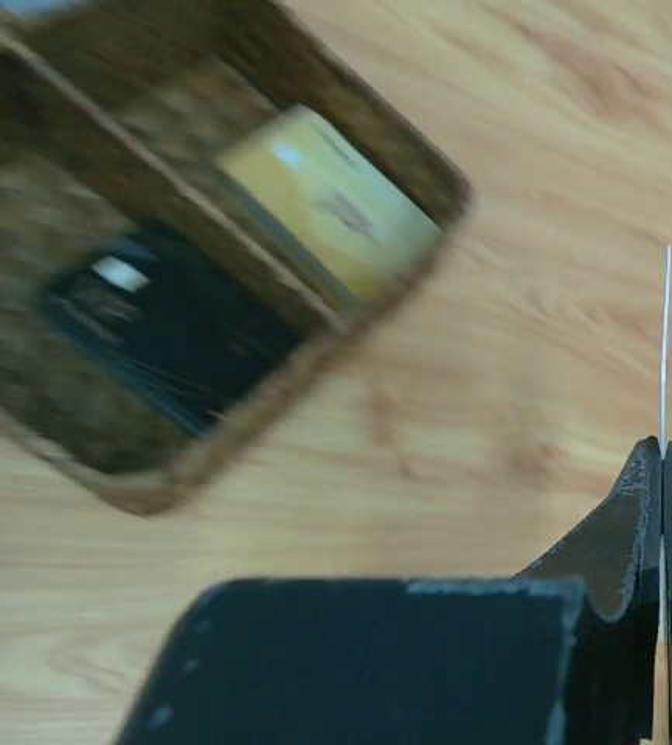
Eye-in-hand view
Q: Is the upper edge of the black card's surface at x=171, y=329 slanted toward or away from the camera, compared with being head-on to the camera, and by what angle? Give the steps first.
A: Normal (right, down, forward): x=0.11, y=-0.27, z=-0.96
Result: 19° away
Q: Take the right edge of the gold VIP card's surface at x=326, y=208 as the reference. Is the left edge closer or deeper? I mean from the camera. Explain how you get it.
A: Normal (right, down, forward): x=0.12, y=-0.28, z=-0.95
Result: closer
